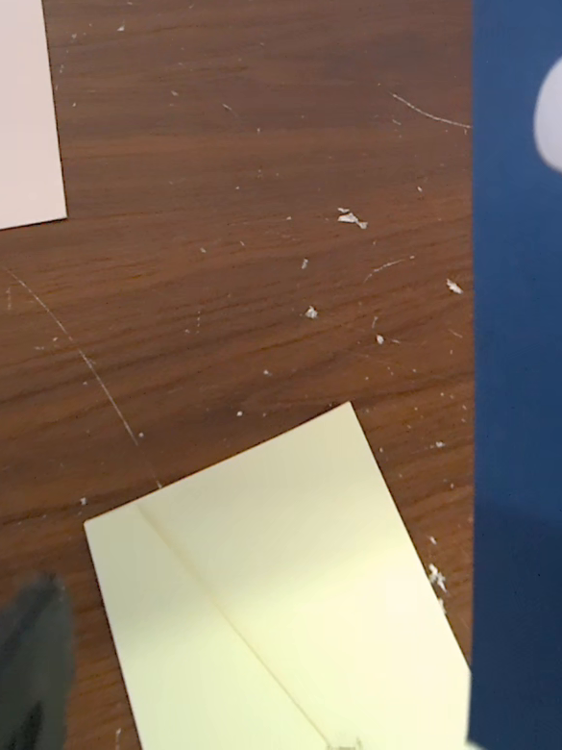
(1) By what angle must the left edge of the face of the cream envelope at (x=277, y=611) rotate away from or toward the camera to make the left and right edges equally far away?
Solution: Turn it away from the camera by 4 degrees.
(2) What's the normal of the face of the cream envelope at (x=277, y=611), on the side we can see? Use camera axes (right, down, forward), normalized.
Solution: (0.07, -0.32, -0.95)
